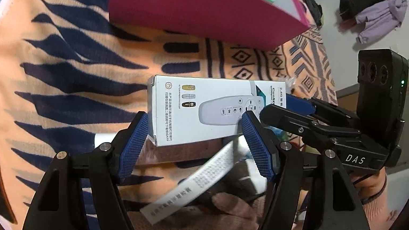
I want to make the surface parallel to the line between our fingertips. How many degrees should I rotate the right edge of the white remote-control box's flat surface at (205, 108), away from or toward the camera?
Turn it toward the camera by 28 deg
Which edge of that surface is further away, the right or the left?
Right
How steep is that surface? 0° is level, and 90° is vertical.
10 deg
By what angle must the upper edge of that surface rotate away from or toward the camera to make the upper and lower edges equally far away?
Turn it away from the camera by 4 deg
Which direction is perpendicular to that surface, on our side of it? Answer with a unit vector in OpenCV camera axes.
x=0.52, y=0.08, z=-0.85
